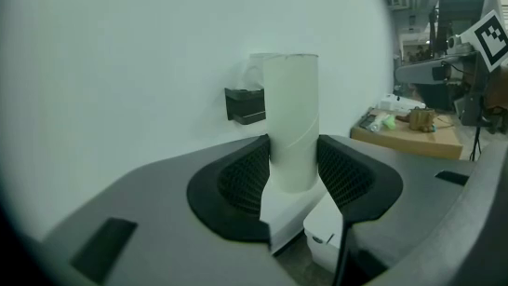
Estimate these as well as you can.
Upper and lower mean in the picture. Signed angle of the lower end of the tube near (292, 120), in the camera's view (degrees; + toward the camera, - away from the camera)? -27
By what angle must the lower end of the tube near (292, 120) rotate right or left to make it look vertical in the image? Turn it 3° left.
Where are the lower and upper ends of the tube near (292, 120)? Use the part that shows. (296, 193) and (288, 54)
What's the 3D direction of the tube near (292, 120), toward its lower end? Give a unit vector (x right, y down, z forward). [0.12, 0.87, 0.48]
